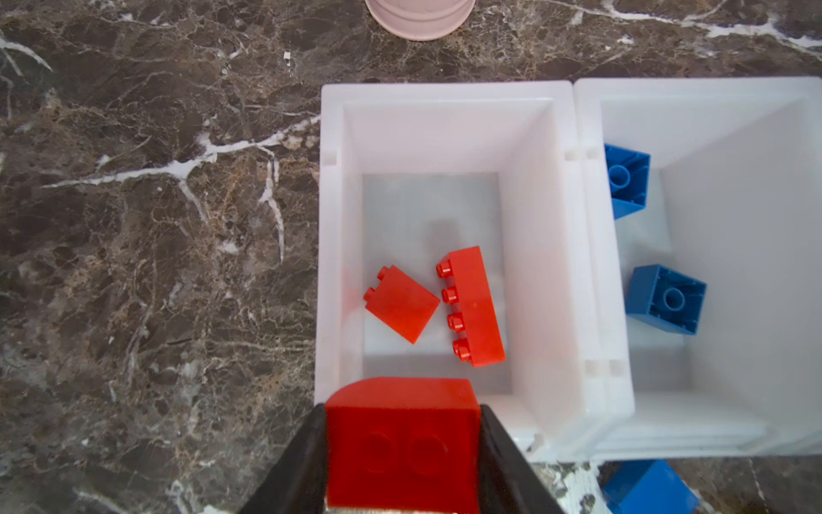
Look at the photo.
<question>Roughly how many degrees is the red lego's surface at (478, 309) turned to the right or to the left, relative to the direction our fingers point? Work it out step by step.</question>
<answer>Normal (right, down, forward): [0.02, -0.11, -0.99]
Fingers: [-0.04, -0.45, 0.89]
Result: 2° to the left.</answer>
